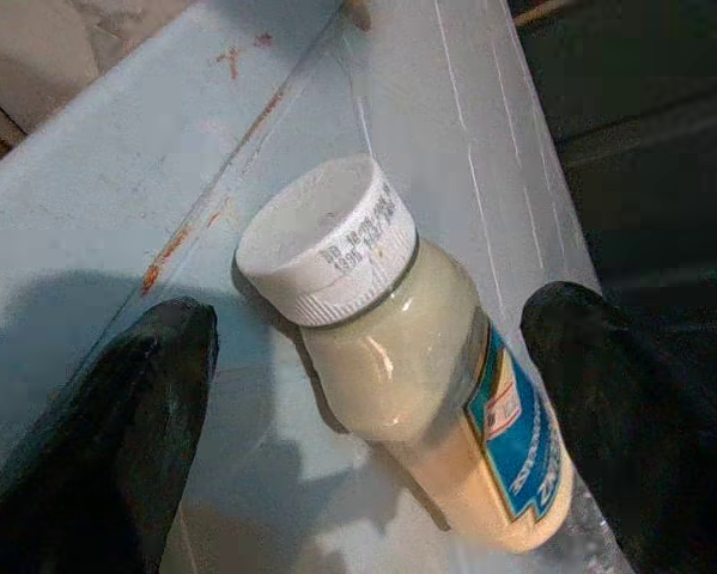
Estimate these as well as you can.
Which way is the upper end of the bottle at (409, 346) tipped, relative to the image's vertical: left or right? Left.
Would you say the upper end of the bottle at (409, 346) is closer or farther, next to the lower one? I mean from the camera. Closer.
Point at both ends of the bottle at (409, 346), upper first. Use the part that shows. (293, 182) and (545, 540)
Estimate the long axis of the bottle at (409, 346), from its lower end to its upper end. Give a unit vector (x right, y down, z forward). (-0.52, -0.73, -0.45)
